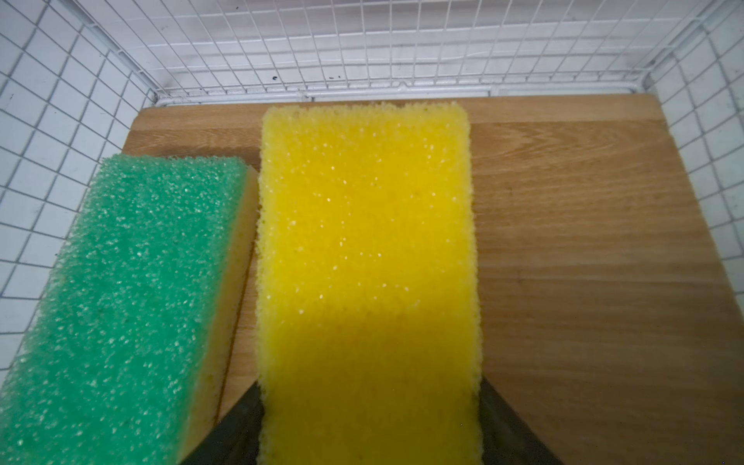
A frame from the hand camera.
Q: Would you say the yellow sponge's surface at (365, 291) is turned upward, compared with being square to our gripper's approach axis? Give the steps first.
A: Normal (right, down, forward): (0.00, -0.06, -1.00)
Fingers: (-0.01, -0.46, 0.89)
Result: yes
